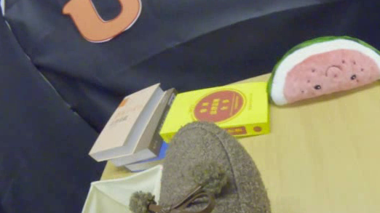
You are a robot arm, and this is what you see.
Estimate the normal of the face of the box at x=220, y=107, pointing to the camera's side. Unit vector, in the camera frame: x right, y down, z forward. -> [-0.34, -0.74, -0.58]
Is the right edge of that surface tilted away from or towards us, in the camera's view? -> Towards us.
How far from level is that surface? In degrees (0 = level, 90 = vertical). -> 12°.
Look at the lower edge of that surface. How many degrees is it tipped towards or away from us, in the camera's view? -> 50° towards us.
